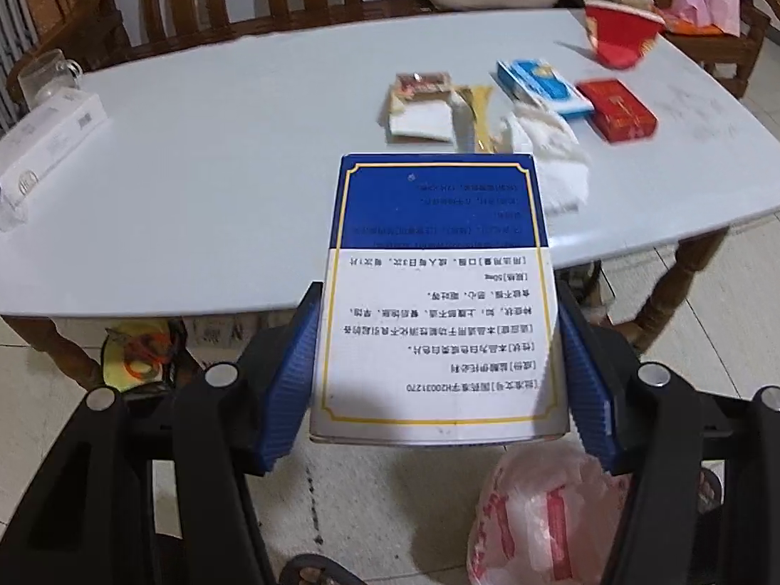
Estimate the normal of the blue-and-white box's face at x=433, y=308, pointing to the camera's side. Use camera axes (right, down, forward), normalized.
x=-0.11, y=-0.36, z=-0.93
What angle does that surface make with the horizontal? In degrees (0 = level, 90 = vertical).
11°
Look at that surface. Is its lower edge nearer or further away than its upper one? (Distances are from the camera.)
nearer
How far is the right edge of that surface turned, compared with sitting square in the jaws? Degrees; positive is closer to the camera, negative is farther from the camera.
2
